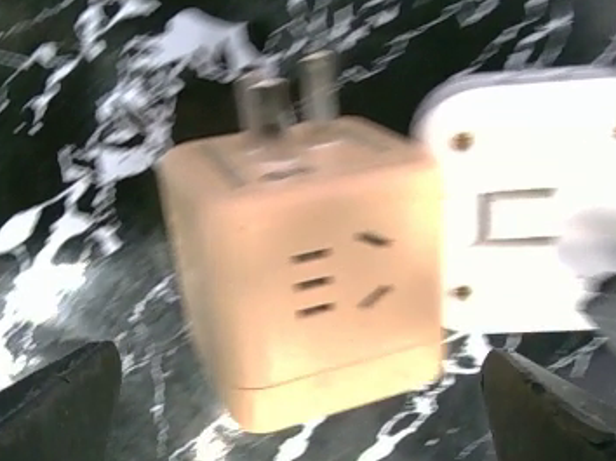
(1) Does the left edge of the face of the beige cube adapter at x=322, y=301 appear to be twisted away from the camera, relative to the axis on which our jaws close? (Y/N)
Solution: N
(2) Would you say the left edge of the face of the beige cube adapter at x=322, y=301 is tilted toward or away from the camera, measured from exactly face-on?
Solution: Toward.
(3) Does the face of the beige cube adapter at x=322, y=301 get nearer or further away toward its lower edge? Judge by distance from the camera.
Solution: Further away.
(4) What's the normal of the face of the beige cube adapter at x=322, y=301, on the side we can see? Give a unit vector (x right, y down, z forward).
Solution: x=0.31, y=0.31, z=-0.90
